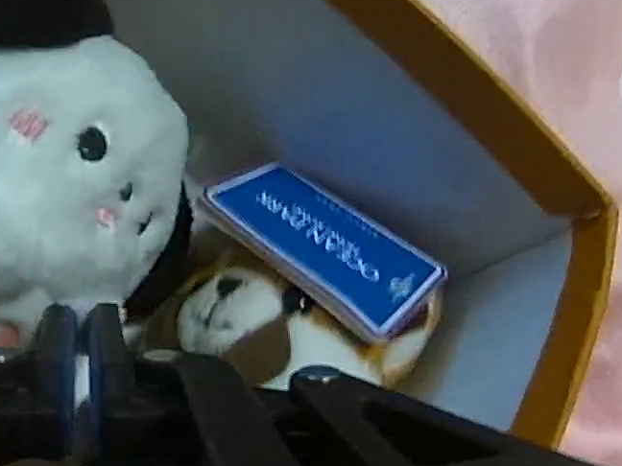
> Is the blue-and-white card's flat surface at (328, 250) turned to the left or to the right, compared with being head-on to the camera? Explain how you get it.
Normal (right, down, forward): x=0.29, y=-0.73, z=-0.62
Result: right
